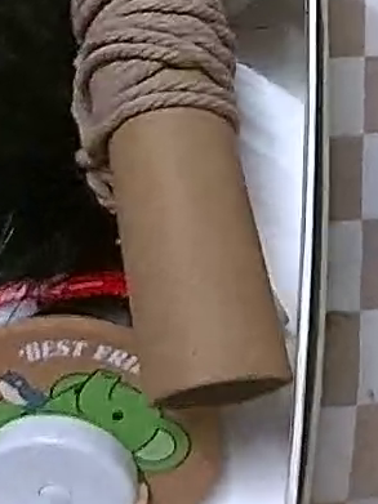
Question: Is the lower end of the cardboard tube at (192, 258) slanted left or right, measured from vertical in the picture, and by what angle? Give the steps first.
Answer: Ends: lower (218, 406); upper (167, 109)
Result: Right by 10°.

